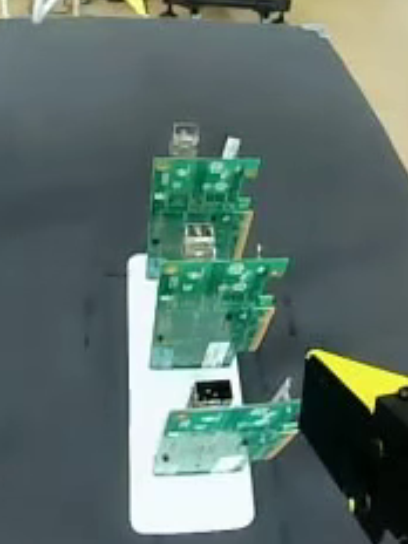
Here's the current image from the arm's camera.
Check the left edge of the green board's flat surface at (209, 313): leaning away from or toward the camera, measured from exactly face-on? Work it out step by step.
Normal (right, down, forward): (0.11, 0.80, -0.59)
Result: Toward

